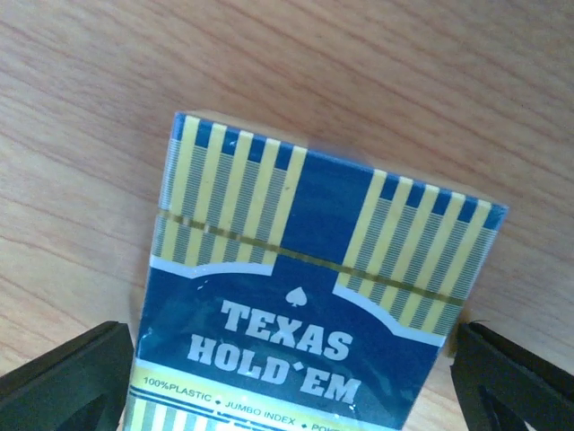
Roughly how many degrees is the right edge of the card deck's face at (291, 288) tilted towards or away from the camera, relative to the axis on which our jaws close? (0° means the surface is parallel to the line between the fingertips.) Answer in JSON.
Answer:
{"direction": "towards", "degrees": 3}
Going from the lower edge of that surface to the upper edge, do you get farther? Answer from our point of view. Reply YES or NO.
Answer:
NO
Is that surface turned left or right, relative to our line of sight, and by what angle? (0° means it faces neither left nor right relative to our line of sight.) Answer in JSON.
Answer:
{"direction": "left", "degrees": 4}
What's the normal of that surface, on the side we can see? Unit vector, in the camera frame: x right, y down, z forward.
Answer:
[-0.07, 0.31, -0.95]
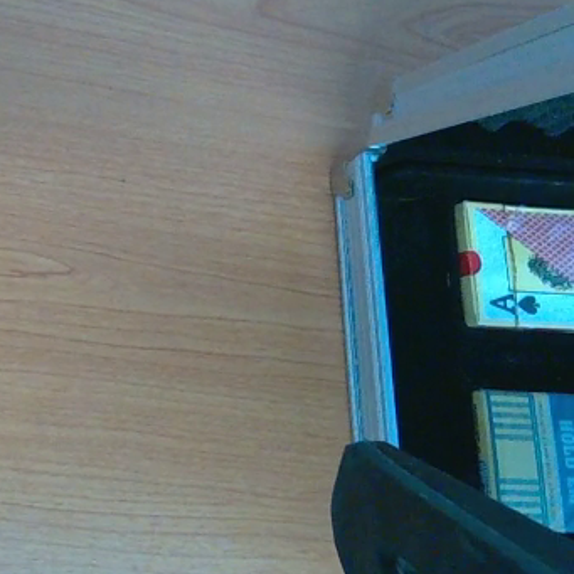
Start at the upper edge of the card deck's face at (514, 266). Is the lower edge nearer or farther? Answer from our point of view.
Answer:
nearer
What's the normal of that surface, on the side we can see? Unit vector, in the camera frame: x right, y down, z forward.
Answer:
[0.45, -0.14, -0.88]
